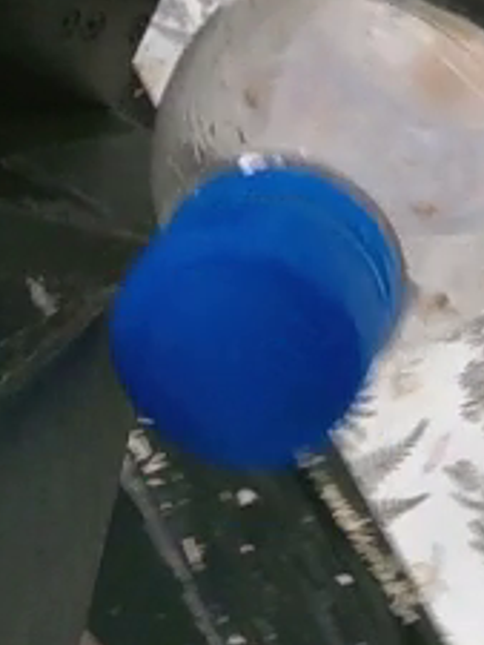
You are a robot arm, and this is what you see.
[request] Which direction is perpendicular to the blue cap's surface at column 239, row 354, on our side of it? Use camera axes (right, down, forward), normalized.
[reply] [-0.29, 0.44, -0.85]
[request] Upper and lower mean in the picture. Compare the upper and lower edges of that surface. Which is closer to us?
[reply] the upper edge
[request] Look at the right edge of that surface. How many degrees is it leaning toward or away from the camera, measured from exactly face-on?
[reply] toward the camera by 19 deg
